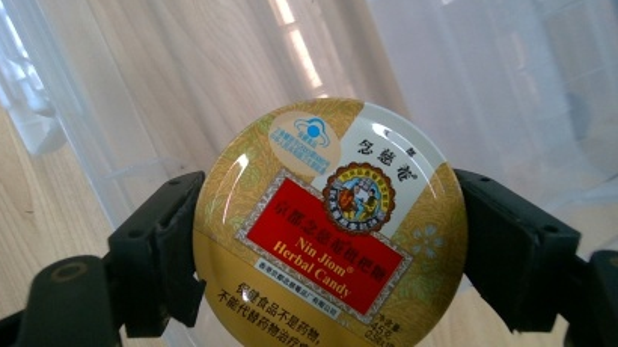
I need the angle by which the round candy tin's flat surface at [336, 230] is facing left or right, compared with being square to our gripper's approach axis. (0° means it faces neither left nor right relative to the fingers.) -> 0 degrees.
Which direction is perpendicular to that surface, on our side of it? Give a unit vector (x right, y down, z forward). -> x=0.04, y=0.05, z=-1.00
